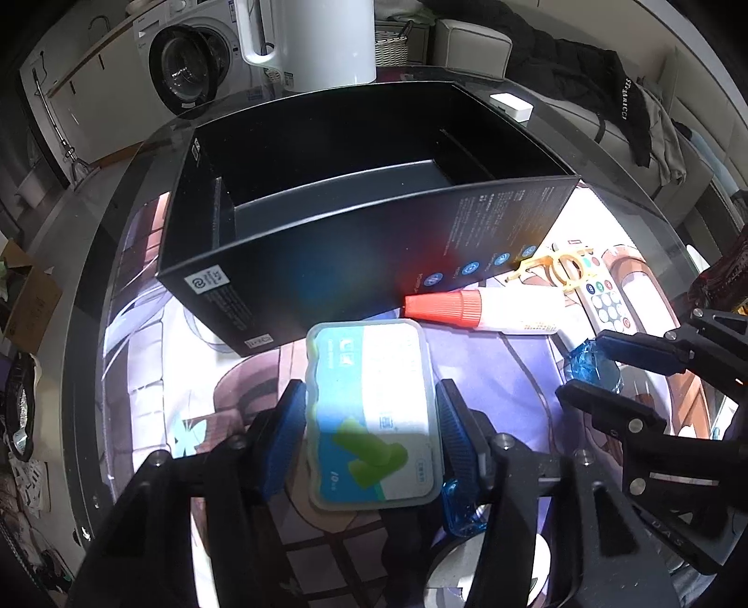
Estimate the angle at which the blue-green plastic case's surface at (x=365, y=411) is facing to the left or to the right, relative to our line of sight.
1 degree right

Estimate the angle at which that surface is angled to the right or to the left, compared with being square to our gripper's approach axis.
1 degree right

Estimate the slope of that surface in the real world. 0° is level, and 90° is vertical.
2 degrees

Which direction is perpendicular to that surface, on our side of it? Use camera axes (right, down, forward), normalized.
(0.04, -0.48, -0.88)

